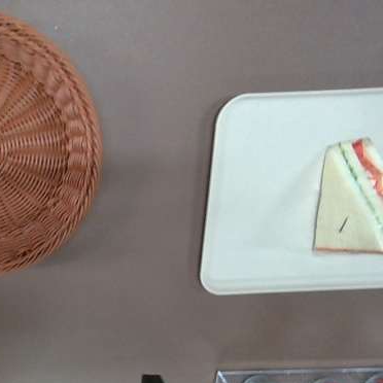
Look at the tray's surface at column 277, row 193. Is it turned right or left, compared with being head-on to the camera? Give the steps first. Normal (right, down, forward): (0.31, 0.26, -0.92)
Result: right
